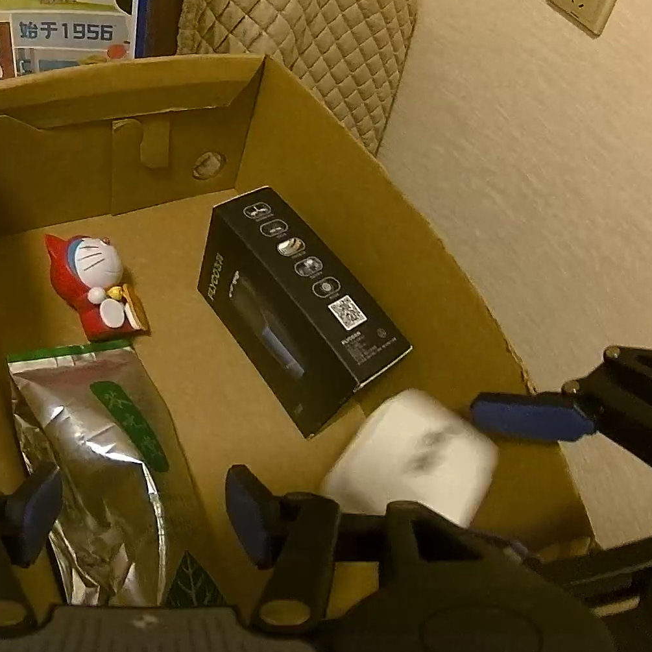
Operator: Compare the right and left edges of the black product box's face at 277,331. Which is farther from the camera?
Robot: the left edge
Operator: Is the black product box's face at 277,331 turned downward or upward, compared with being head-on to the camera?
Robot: down
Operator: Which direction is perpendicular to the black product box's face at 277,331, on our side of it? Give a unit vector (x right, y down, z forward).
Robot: [-0.69, 0.40, -0.60]
